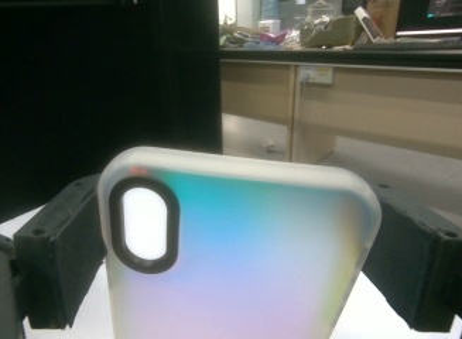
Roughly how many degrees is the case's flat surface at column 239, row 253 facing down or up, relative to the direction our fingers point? Down by 8°.
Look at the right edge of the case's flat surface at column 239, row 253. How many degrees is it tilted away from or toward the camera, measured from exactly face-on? Away from the camera by 2°.
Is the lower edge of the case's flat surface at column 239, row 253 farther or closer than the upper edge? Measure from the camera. Farther.
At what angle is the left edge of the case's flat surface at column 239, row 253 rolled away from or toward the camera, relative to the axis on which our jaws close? Away from the camera by 5°.
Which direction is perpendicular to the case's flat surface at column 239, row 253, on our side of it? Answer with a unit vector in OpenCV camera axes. x=0.02, y=0.42, z=-0.91
